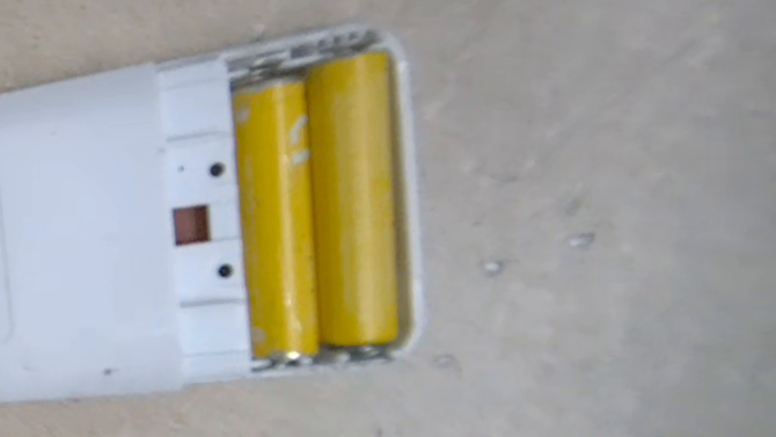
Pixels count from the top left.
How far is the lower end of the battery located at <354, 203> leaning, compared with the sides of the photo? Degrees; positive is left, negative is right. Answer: -2
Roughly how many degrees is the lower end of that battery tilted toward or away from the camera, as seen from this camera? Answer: toward by 1°
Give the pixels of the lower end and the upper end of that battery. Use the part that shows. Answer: <360, 346> and <348, 56>
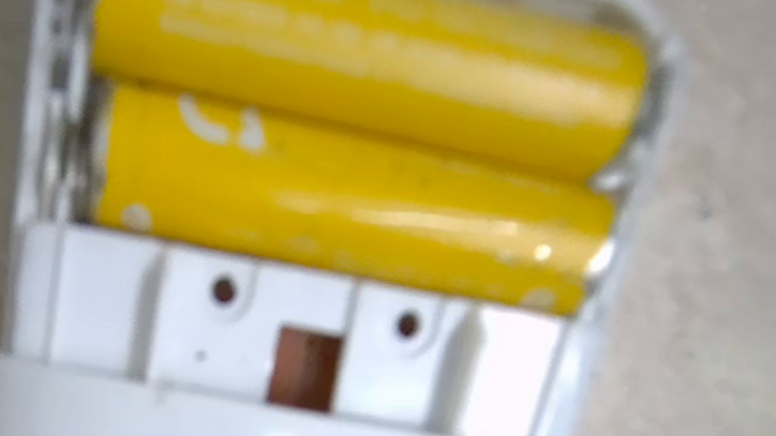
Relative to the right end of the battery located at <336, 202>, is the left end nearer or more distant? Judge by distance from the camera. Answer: nearer
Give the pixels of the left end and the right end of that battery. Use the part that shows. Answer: <91, 147> and <606, 262>
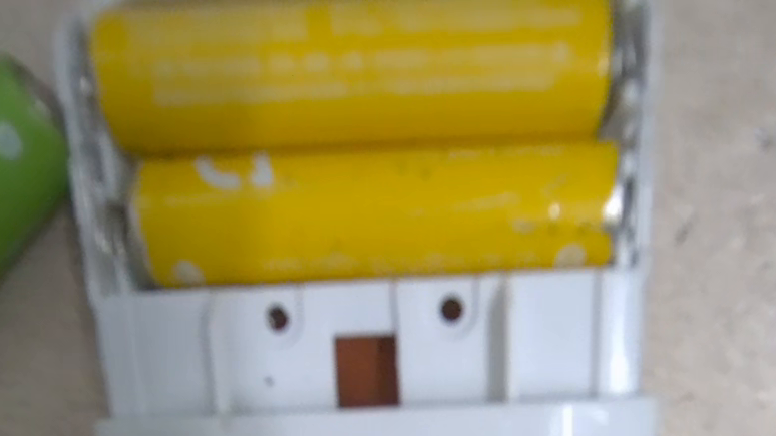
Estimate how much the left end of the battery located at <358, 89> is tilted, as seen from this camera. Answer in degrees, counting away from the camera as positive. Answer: 5
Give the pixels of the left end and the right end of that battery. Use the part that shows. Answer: <96, 92> and <611, 87>
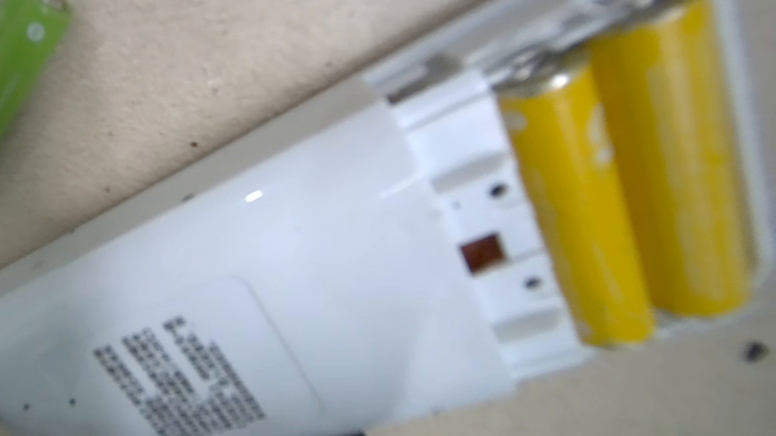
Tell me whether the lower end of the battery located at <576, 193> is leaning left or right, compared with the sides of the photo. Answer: right
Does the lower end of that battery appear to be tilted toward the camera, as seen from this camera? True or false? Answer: false
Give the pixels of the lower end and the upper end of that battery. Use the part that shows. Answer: <621, 346> and <536, 57>
